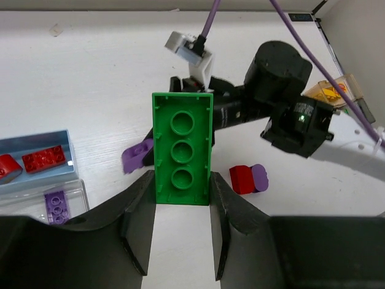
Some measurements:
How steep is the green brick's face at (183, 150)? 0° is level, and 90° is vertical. 36°
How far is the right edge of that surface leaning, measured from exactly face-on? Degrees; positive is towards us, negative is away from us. 2
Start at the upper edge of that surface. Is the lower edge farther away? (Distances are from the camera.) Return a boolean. true
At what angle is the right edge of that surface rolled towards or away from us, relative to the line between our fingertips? 0°
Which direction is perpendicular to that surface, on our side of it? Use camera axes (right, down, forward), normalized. x=0.00, y=0.21, z=-0.98
